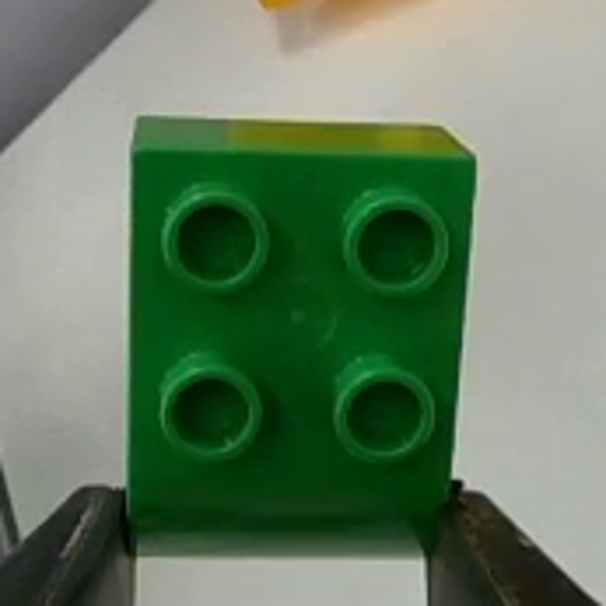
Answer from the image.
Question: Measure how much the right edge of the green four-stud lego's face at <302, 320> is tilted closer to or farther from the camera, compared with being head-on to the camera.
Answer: Farther by 4 degrees.

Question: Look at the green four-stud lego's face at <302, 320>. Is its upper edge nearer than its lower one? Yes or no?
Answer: Yes.

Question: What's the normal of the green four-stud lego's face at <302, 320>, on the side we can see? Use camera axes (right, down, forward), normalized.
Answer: (0.06, 0.20, -0.98)

